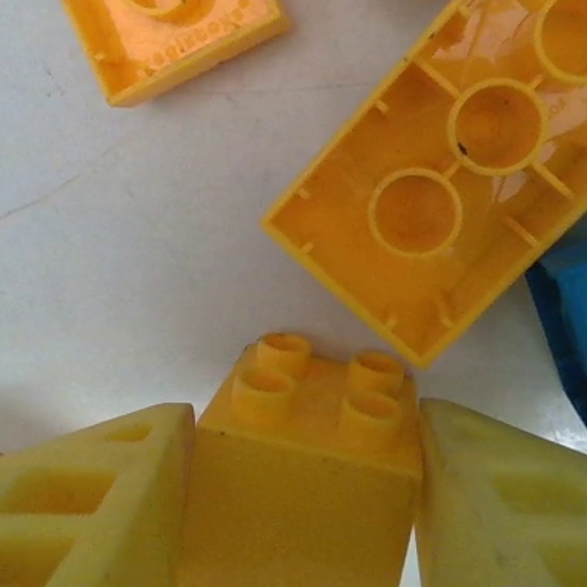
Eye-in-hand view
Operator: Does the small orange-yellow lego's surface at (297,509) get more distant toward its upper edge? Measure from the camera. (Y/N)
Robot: N
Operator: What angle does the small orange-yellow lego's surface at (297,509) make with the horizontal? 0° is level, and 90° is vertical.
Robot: 2 degrees
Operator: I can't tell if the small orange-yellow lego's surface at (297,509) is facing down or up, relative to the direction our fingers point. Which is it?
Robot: up
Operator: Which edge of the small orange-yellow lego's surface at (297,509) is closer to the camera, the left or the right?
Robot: the right edge
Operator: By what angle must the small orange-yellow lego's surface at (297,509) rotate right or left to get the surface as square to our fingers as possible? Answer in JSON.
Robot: {"turn": "right", "degrees": 8}
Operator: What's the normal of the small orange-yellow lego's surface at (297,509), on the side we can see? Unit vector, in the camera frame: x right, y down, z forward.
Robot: [-0.14, 0.27, -0.95]
